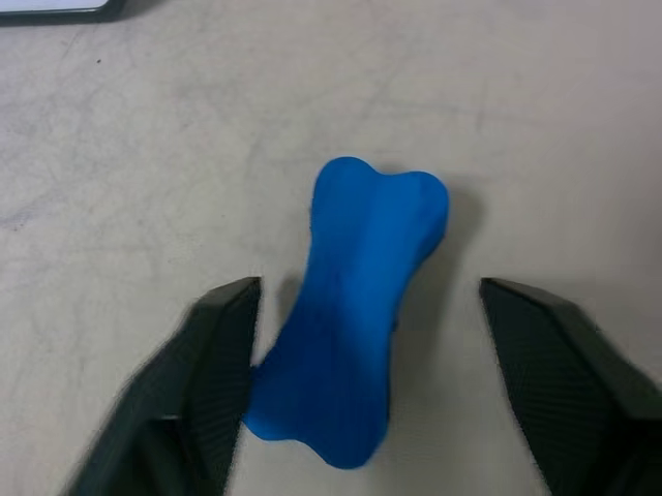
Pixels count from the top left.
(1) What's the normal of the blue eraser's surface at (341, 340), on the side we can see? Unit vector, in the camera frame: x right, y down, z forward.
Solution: [-0.14, -0.41, -0.90]
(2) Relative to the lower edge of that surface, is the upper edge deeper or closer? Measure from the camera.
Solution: Deeper
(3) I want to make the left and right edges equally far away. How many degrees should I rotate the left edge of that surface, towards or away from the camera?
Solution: Turn it towards the camera by 7 degrees
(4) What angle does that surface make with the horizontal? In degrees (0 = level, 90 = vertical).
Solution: 11 degrees
